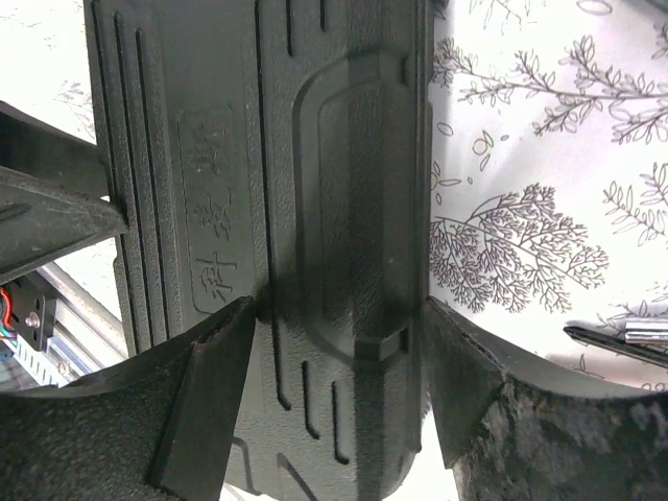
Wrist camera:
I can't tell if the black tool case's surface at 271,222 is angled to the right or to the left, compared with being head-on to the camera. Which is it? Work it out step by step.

Normal (right, down, forward): (-0.50, 0.18, -0.85)
Result: to the left

